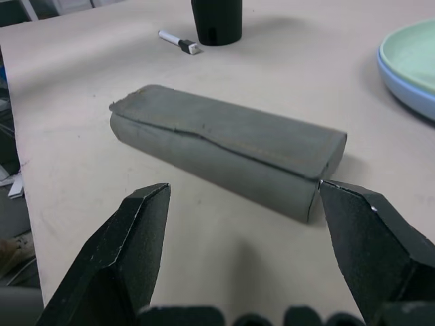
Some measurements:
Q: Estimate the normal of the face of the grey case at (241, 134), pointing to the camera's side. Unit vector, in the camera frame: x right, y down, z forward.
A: [-0.09, -0.77, -0.64]
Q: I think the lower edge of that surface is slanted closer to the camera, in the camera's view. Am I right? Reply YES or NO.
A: YES
